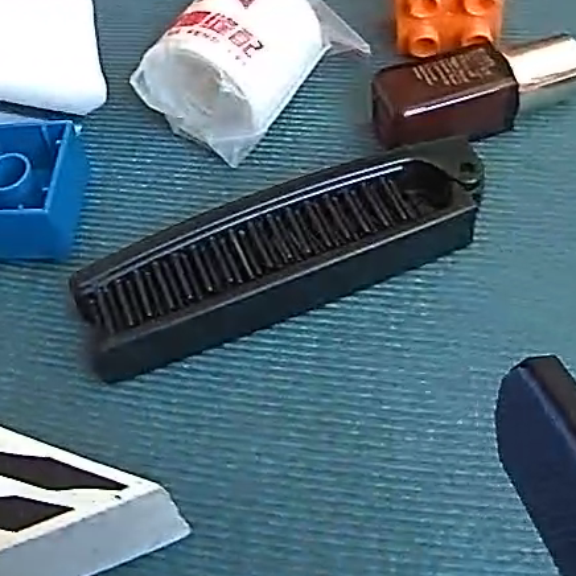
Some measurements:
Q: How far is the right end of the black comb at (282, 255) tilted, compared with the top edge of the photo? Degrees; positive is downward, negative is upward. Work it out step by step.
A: Ends: right (481, 167); left (80, 336)
Result: -23
